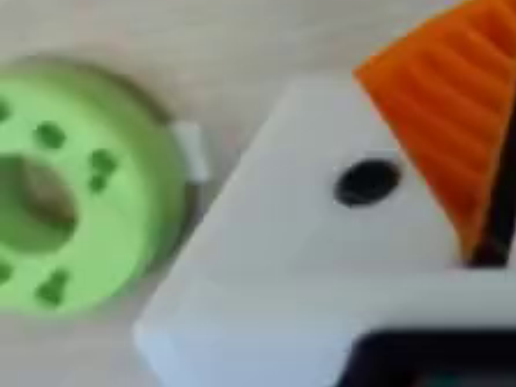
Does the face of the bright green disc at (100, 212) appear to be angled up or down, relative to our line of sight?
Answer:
Down
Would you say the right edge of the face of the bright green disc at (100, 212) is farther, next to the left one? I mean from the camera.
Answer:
Nope
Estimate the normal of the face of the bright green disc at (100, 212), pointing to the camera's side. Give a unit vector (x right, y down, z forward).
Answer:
x=-0.47, y=0.43, z=-0.77
